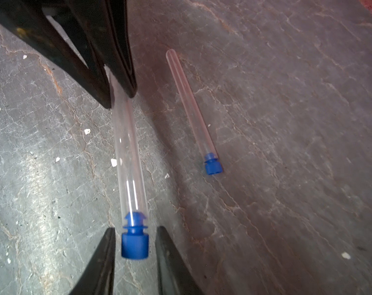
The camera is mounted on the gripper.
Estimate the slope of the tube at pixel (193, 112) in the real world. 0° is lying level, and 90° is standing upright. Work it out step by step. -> Ends: upper (169, 49); lower (216, 173)
Axis, lower to upper (right, down, forward): [-0.31, -0.91, 0.27]
Up: [0.30, -0.33, -0.89]
Result: 2°.
